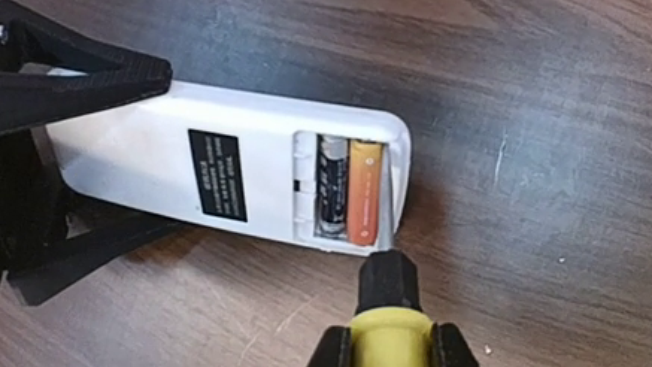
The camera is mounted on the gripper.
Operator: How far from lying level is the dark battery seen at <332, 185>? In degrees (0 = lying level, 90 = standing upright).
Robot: 38°.
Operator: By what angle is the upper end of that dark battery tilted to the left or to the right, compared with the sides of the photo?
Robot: To the right by 3°.
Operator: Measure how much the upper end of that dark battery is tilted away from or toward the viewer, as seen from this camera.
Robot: Toward the viewer by 40°.
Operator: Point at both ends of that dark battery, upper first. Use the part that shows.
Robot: <335, 135> and <330, 236>
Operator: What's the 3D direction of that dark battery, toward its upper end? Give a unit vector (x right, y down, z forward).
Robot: (0.03, -0.77, -0.63)
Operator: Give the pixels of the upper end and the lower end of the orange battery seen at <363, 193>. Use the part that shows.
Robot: <366, 141> and <360, 244>
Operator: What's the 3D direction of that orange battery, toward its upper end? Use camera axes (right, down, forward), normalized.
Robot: (0.01, -0.78, -0.63)
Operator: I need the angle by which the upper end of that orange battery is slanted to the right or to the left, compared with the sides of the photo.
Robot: To the right by 3°.
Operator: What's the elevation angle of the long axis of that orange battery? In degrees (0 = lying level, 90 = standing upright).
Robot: 38°.
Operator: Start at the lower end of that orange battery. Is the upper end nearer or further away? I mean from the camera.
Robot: Nearer.
